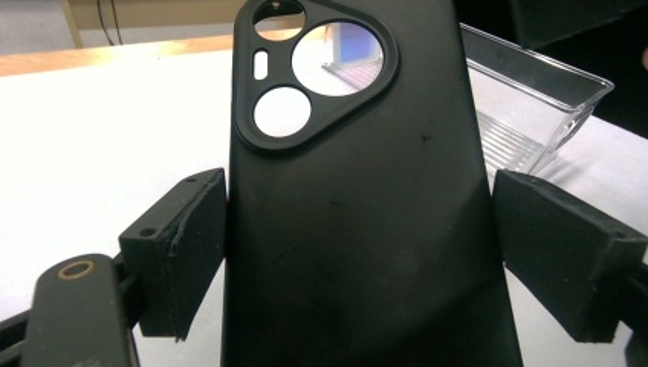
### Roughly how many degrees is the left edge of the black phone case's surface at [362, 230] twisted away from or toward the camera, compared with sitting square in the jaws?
Away by 4 deg.

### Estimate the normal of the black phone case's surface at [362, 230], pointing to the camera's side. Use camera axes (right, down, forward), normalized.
(-0.07, -0.23, -0.97)

